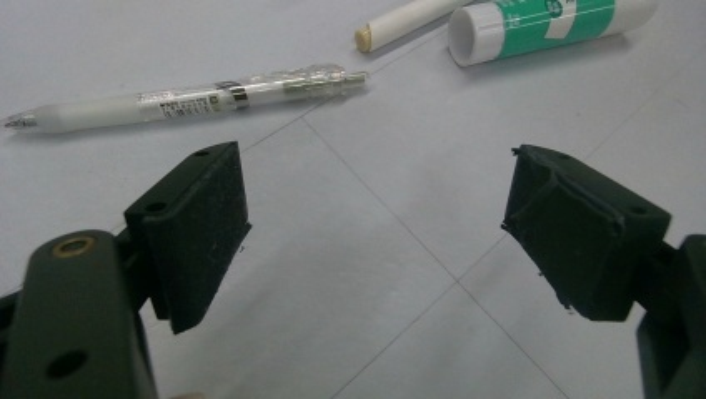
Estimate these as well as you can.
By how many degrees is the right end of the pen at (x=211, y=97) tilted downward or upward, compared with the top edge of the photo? 8 degrees up
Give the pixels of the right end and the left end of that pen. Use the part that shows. (x=367, y=75) and (x=6, y=127)
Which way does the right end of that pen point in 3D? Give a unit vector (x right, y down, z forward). x=0.98, y=-0.18, z=0.10
